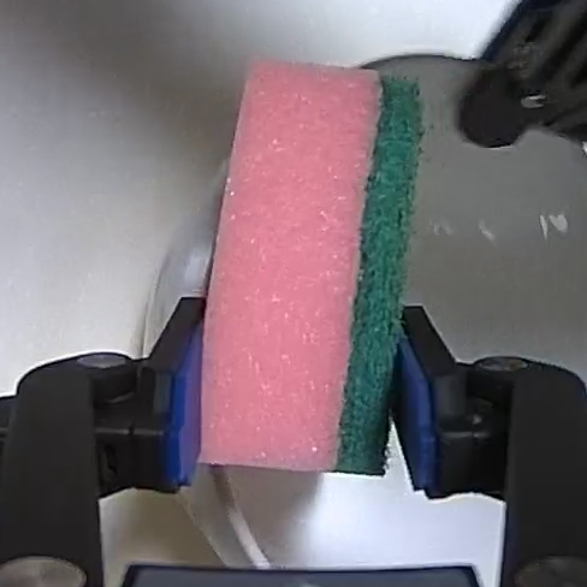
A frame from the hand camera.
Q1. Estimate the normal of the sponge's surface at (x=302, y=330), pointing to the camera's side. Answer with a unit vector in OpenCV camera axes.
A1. (0.04, -0.09, -1.00)

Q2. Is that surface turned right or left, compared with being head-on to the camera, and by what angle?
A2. 3° right

